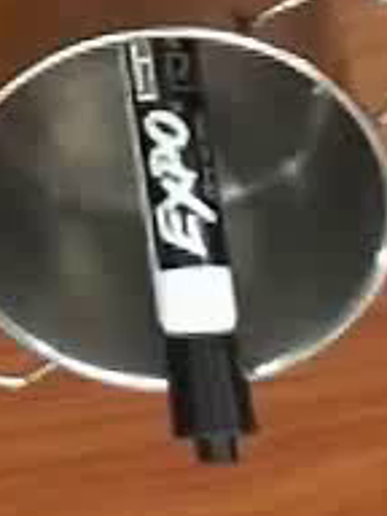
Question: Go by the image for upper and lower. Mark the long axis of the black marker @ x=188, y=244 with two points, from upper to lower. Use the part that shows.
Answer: x=161, y=36 and x=216, y=461

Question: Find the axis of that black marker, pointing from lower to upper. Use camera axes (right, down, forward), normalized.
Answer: (-0.10, -0.99, 0.07)

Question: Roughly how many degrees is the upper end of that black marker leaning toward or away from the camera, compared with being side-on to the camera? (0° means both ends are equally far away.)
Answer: Away by 4 degrees

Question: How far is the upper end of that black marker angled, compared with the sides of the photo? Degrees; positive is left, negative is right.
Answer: 7

